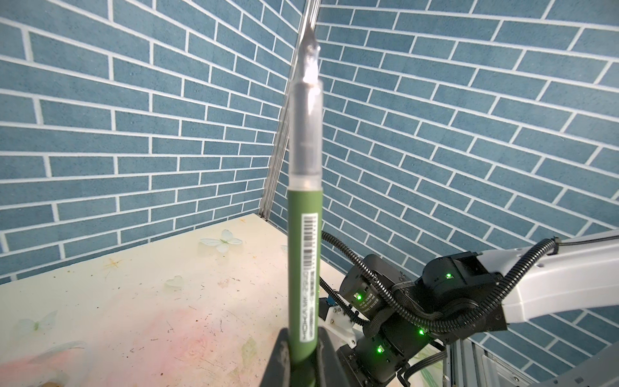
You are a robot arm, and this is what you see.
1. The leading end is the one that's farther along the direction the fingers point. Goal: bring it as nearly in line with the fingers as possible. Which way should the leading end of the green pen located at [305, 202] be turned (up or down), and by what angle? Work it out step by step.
Ends: upper [308, 27]; lower [302, 368]
Axis, lower to upper (right, down, forward): (0.02, -0.99, -0.12)
Fingers: (-0.05, -0.38, 0.92)
Result: turn it 75 degrees down
